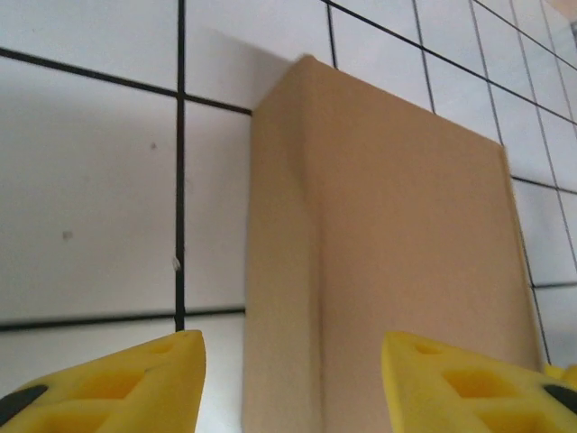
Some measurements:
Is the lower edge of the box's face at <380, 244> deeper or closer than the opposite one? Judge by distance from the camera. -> closer
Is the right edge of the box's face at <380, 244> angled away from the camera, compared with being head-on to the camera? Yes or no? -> yes
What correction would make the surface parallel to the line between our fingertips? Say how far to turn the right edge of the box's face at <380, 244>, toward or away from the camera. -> turn it toward the camera by 32°
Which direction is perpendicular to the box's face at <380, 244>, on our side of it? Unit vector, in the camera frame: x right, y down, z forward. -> [0.53, -0.22, -0.82]
